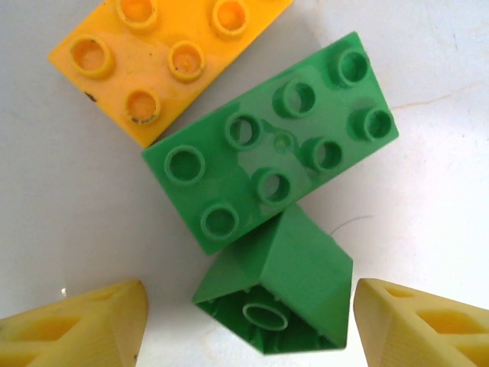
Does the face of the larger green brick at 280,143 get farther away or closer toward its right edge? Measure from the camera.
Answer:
farther away
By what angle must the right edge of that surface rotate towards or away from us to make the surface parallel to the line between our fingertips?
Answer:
turn it 12 degrees towards us
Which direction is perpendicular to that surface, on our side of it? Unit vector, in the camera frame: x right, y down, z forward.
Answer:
(0.19, 0.12, -0.97)
